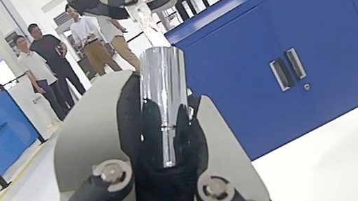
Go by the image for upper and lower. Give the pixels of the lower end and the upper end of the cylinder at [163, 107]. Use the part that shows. [163, 168] and [163, 46]
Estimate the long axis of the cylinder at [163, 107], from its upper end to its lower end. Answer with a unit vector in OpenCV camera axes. [0.02, 0.94, -0.34]
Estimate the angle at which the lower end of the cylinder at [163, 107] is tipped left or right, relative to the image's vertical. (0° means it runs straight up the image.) 0°
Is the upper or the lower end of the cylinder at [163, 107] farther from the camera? the upper end
